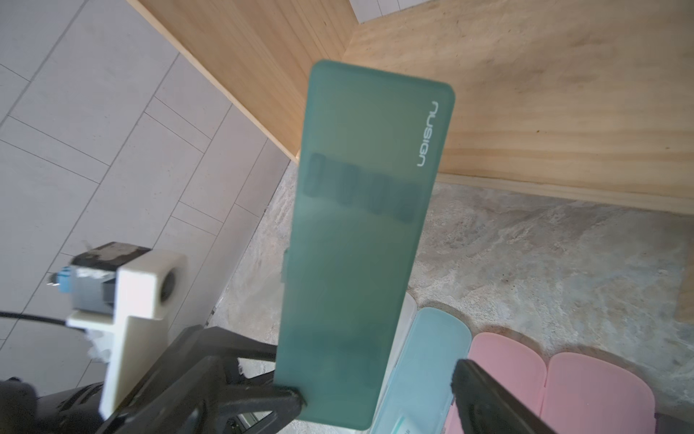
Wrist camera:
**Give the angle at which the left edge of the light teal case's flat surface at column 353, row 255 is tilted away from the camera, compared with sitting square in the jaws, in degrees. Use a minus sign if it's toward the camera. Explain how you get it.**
Normal (right, down, forward): (-0.04, 0.24, -0.97)
Line between the fingertips: (1.00, 0.01, 0.04)
Result: 4

